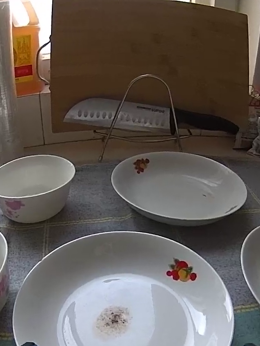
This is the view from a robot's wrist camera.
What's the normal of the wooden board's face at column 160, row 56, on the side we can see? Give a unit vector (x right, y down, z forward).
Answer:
x=0.17, y=0.14, z=-0.98
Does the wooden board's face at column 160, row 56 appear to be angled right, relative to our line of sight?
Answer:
Yes
